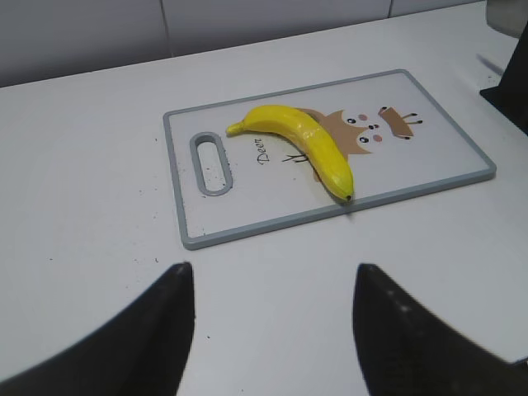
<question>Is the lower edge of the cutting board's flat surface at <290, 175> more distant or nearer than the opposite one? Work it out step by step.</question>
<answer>Normal (right, down, forward): [-0.03, -0.65, -0.76]
Result: nearer</answer>
